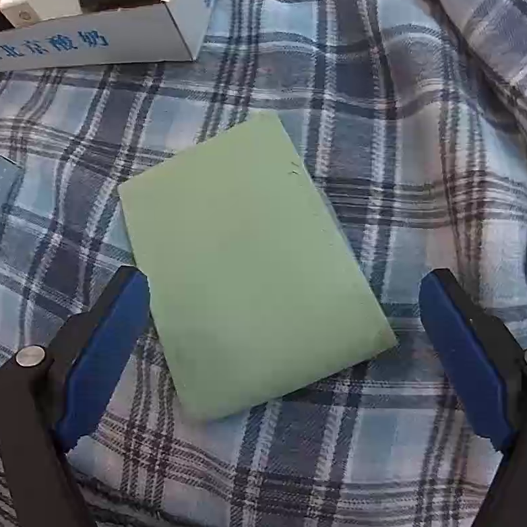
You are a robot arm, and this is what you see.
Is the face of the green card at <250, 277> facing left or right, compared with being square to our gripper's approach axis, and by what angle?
10 deg left
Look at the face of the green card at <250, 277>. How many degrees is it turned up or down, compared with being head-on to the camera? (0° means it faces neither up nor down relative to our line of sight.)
9 deg up
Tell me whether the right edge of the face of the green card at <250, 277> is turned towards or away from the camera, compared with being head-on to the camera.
towards
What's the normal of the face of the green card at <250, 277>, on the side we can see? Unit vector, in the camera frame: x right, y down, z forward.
x=-0.18, y=-0.18, z=-0.97
